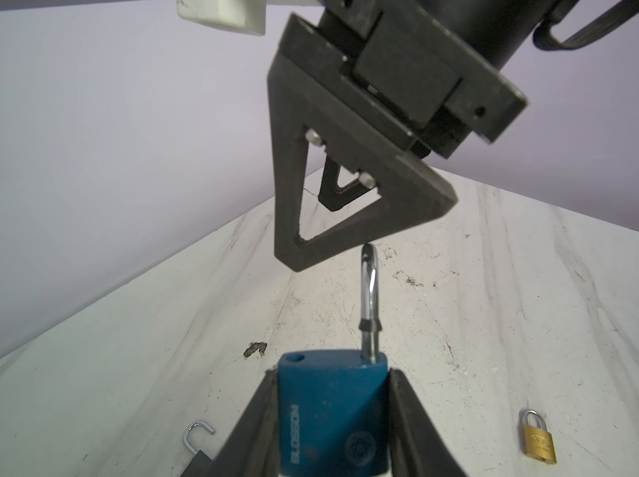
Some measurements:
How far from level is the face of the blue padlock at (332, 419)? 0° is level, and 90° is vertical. 46 degrees
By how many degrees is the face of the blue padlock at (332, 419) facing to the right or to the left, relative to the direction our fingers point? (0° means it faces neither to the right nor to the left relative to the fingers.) 2 degrees to the left
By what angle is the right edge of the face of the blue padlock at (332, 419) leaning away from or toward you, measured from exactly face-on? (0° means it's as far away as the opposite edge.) 2 degrees toward me
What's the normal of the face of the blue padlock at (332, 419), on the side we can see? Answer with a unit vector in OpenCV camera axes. (-0.08, -0.05, -1.00)
